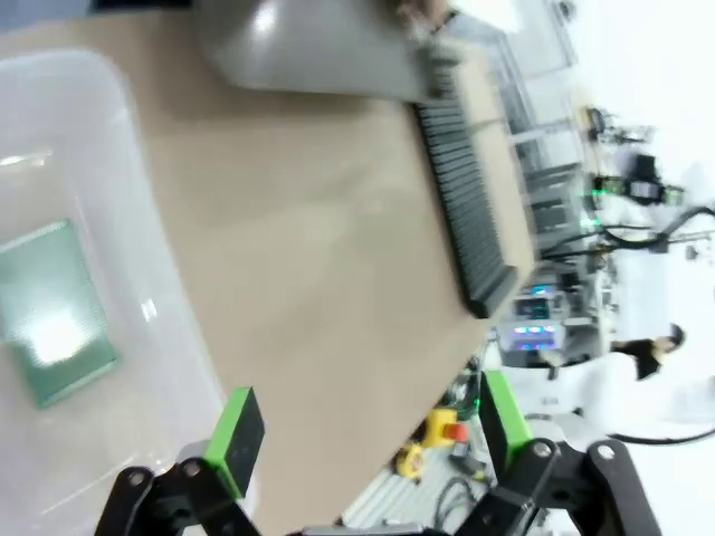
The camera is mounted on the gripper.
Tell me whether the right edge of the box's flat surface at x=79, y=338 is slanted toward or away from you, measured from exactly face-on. away
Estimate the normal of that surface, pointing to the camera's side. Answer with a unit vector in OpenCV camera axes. [0.74, -0.10, -0.66]
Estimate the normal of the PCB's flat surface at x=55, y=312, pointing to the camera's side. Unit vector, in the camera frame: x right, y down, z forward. [0.74, -0.10, -0.67]
